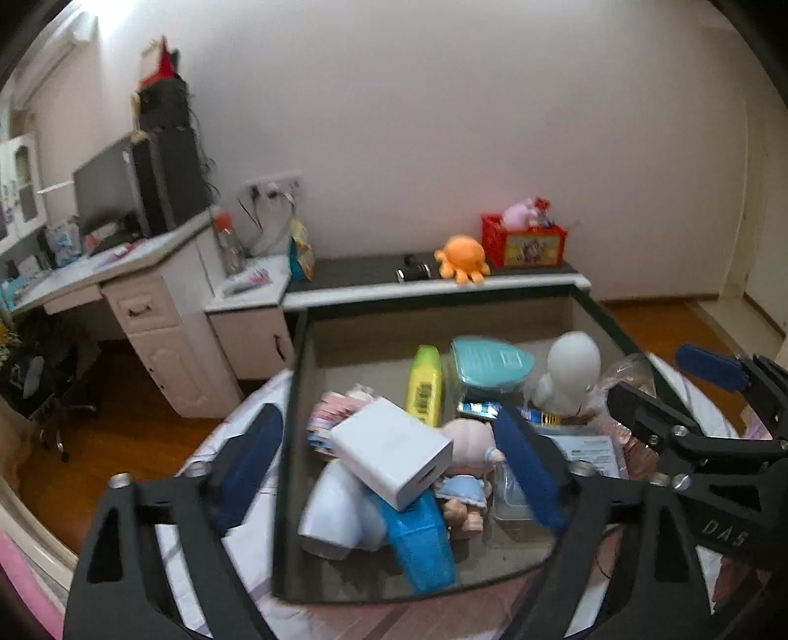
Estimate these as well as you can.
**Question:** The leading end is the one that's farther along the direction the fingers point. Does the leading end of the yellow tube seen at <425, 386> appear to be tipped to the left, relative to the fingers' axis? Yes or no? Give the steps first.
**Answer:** Ends: upper <427, 344>; lower <423, 427>
Axis, lower to upper (right, down, forward): x=0.10, y=-0.62, z=0.78
Fingers: x=-0.03, y=-0.25, z=0.97
Result: No.

